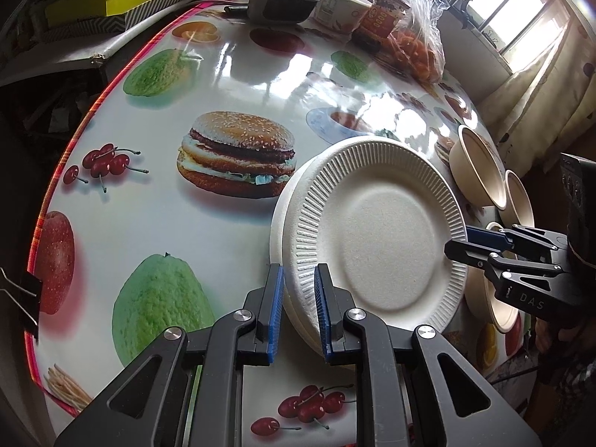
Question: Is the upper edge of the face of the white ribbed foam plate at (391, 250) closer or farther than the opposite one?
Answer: farther

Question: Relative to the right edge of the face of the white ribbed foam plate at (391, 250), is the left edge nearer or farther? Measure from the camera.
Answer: nearer

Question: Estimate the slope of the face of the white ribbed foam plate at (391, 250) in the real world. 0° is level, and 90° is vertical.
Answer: 6 deg

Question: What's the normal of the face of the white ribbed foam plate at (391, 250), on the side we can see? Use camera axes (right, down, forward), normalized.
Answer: (0.29, -0.22, -0.93)

